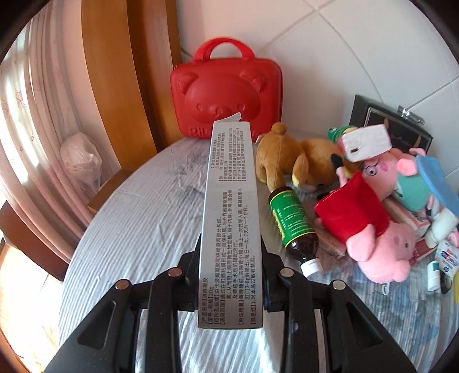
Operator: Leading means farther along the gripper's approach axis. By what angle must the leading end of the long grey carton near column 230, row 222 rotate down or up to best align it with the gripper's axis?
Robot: Turn it down by 45 deg.
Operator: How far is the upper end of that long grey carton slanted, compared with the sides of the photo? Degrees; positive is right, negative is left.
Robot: 1
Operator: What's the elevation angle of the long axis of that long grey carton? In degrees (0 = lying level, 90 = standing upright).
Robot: 15 deg.
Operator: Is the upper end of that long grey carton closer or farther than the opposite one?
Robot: Farther.
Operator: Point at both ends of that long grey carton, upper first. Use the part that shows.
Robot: column 232, row 113 and column 228, row 330
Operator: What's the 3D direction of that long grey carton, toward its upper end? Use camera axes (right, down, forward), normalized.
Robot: x=0.02, y=-0.85, z=0.53
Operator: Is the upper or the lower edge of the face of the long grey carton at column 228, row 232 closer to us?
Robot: Lower.
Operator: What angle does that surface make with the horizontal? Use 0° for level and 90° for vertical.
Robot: 16 deg.
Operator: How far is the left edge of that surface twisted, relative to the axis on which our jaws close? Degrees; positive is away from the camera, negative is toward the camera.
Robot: -1
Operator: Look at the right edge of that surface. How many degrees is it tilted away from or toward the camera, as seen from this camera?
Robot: Away by 2 deg.
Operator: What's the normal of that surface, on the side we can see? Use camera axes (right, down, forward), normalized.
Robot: x=0.03, y=-0.53, z=-0.85
